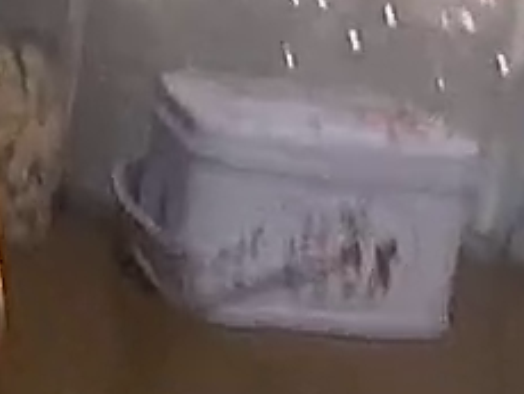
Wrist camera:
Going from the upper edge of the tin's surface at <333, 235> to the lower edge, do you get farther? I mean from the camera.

Yes

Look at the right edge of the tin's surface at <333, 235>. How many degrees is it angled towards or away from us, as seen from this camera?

23° away from us

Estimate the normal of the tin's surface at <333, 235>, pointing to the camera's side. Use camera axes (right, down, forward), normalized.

[0.34, 0.24, -0.91]

